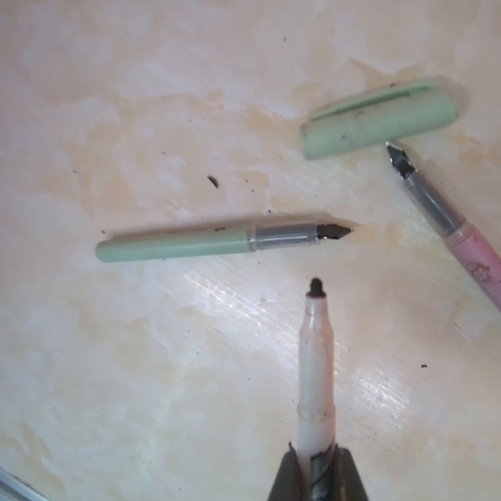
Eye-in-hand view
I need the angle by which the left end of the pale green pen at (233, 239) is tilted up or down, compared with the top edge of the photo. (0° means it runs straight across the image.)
5 deg down
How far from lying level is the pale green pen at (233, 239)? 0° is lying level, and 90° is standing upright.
0 deg
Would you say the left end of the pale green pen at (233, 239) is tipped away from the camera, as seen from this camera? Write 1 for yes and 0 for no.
1
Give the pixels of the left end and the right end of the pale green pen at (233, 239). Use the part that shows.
(95, 252) and (351, 228)
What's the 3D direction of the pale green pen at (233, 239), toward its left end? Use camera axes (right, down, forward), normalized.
[-0.92, 0.08, 0.38]
